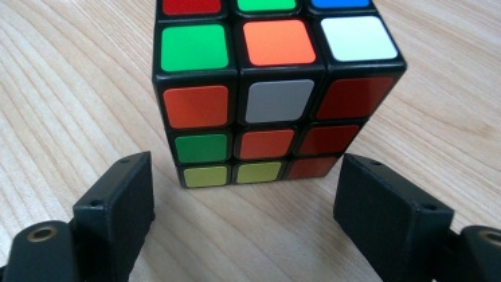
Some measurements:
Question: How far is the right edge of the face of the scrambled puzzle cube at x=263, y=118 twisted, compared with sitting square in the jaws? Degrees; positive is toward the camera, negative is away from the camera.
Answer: -5

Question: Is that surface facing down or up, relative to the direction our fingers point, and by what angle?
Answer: Down by 42 deg.

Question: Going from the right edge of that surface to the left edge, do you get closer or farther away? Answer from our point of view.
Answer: Closer.

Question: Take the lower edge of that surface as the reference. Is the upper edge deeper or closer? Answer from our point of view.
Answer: Closer.

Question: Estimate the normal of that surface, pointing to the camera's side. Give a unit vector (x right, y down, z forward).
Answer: [0.14, 0.82, -0.55]

